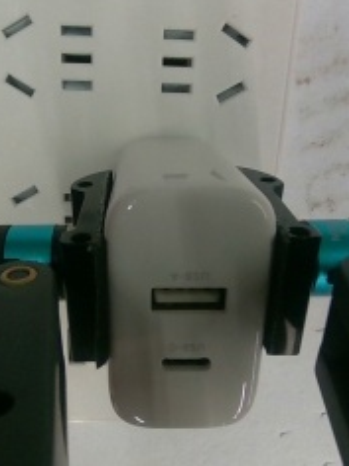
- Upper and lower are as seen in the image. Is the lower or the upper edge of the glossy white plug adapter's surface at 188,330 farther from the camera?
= Lower
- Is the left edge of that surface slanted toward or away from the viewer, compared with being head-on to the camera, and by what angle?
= 8° toward
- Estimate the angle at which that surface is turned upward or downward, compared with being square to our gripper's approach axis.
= 1° down
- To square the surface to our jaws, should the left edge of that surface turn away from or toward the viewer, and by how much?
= 0°
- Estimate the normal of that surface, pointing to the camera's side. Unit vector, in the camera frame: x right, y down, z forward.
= [0.09, 0.33, -0.94]
